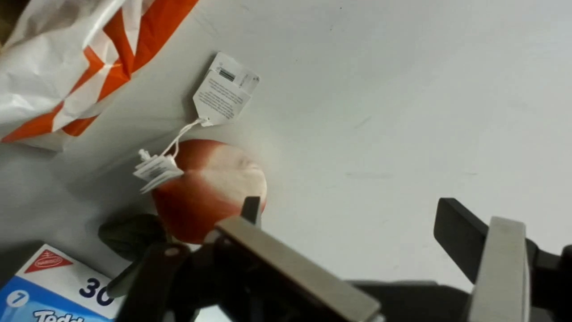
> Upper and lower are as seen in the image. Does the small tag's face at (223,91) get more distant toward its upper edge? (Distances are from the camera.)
no
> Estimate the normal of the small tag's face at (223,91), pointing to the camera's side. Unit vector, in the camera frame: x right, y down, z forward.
x=-0.04, y=0.48, z=-0.88
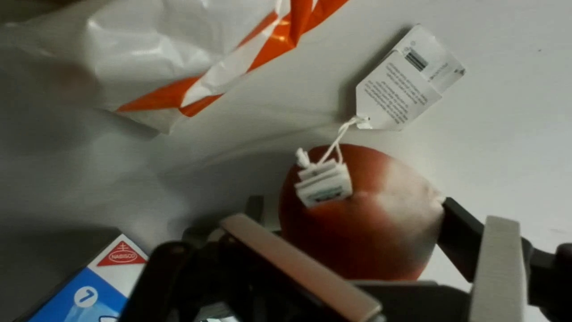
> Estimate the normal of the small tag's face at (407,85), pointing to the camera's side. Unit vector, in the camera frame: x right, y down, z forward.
x=-0.24, y=0.44, z=-0.86
